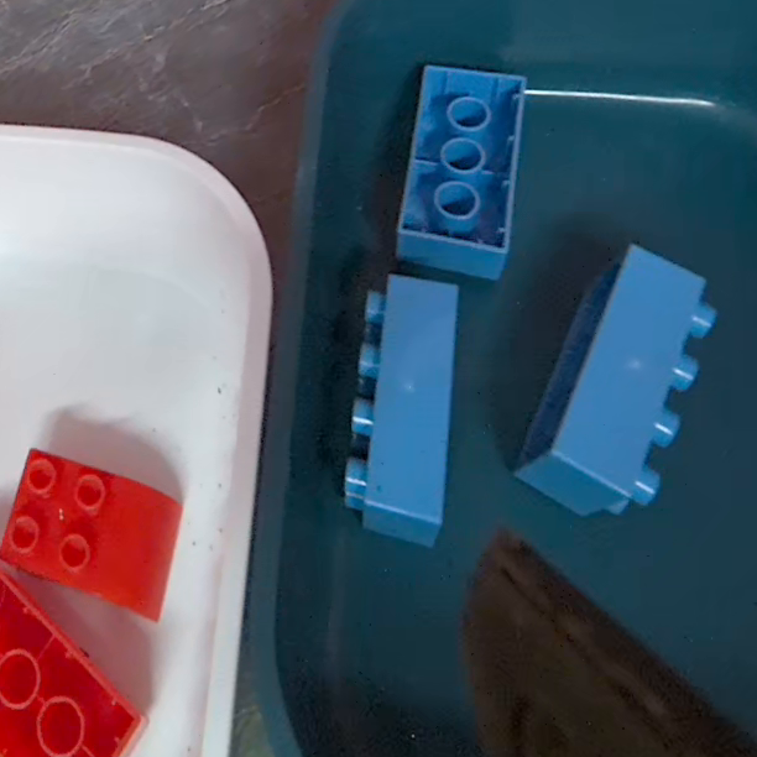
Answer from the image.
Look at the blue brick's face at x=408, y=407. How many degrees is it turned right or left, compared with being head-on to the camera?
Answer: 8 deg right
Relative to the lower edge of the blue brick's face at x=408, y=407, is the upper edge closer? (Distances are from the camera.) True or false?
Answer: false
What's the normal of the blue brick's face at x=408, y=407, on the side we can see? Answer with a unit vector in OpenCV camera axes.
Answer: (0.11, -0.31, -0.94)
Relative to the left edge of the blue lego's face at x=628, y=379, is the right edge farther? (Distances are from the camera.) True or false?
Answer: true
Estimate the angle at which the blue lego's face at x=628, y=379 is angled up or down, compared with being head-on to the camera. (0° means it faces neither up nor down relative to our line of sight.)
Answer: 19 deg up
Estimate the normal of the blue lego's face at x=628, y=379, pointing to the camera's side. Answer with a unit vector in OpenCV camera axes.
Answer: (0.17, -0.29, -0.94)
